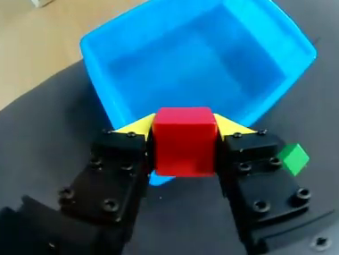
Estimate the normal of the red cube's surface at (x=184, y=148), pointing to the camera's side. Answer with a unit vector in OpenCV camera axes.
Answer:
x=-0.07, y=0.29, z=-0.96
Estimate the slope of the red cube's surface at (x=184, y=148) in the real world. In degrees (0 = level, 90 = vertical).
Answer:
21 deg.
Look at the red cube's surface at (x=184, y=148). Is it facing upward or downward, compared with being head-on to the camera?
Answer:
Downward.
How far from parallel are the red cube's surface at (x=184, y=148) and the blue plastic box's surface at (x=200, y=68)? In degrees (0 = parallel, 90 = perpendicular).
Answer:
20 deg.
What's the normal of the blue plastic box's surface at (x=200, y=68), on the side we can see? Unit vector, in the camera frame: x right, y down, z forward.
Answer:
x=-0.04, y=-0.06, z=-1.00
